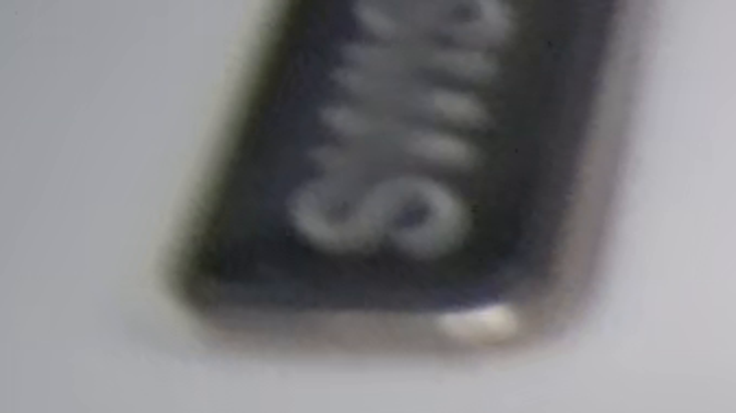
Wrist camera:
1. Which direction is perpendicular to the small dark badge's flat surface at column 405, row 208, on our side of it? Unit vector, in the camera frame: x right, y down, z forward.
(-0.41, -0.79, -0.45)
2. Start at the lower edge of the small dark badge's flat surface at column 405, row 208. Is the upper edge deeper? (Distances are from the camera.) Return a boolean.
true
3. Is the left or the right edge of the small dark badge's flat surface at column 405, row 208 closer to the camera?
the right edge
